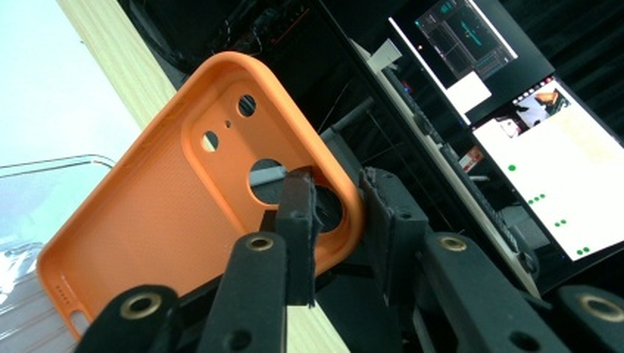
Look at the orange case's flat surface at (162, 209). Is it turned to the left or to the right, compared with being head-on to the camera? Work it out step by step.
Normal (right, down, forward): x=-0.30, y=0.18, z=-0.94
Result: left
